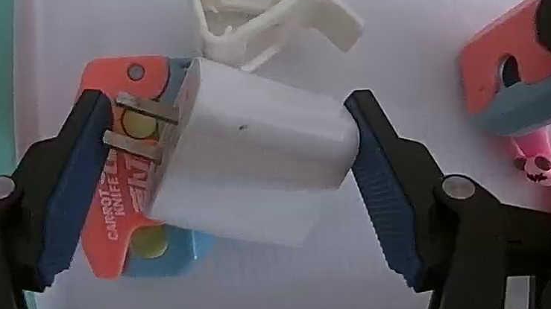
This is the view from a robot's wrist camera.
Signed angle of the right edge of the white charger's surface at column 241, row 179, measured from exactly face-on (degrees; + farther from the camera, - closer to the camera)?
5

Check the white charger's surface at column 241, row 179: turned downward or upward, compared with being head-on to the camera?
Down.

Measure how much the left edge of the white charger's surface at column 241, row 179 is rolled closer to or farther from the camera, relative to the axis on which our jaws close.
Closer by 1°.

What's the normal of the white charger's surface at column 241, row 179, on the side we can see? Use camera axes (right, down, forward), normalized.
[0.13, 0.59, -0.79]

